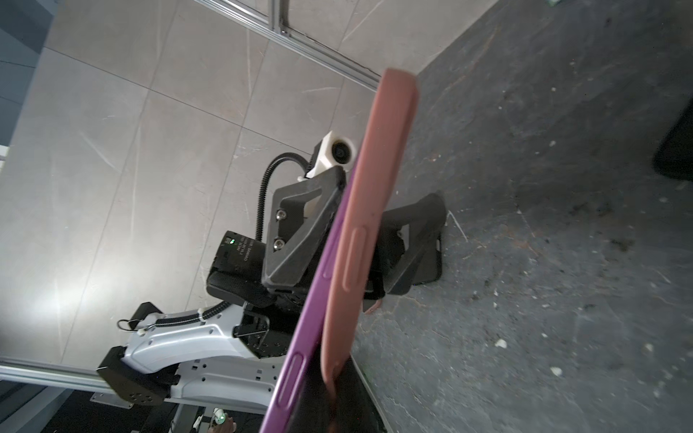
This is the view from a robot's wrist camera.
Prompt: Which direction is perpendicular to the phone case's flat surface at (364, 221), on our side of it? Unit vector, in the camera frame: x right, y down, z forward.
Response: [0.12, 0.05, -0.99]

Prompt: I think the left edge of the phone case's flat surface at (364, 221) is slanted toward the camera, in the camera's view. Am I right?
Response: Yes.

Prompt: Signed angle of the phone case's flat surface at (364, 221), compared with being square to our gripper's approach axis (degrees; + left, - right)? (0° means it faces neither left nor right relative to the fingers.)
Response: -3

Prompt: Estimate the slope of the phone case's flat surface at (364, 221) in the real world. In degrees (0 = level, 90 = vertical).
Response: 81°.

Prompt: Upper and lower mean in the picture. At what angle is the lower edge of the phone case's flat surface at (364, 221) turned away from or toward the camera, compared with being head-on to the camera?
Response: Away by 4°.

